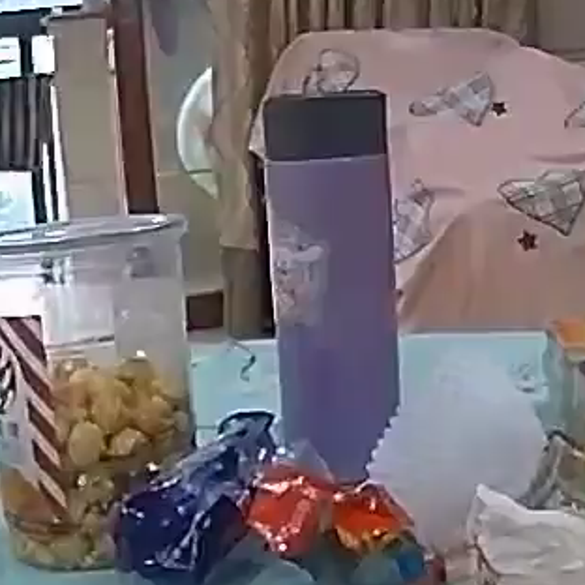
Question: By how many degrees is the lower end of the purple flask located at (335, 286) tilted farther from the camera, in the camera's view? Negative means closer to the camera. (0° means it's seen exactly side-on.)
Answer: 9

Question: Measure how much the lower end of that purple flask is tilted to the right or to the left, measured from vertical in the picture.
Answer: Right by 2°.

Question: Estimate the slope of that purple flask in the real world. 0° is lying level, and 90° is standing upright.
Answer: 89°.

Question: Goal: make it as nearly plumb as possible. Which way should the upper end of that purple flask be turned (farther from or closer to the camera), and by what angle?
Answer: Turn it closer to the camera by 1°.

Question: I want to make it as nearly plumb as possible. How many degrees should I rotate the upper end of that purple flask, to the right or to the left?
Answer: 0°.

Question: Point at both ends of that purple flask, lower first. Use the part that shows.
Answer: (343, 481) and (327, 91)

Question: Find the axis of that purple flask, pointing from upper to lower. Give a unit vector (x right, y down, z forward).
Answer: x=0.05, y=0.99, z=0.16

